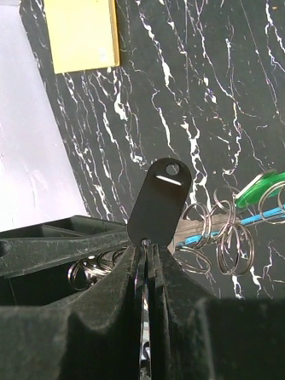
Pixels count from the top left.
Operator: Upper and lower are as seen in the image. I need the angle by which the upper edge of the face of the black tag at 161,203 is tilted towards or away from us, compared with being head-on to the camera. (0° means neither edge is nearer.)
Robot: 7° away from us
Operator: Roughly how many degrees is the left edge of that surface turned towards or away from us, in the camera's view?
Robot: 1° away from us
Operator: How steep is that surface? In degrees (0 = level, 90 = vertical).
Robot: 57°
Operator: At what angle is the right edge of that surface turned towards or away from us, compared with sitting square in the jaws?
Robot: 3° towards us
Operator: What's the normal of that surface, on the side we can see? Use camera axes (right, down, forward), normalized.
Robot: x=-0.07, y=-0.16, z=-0.98
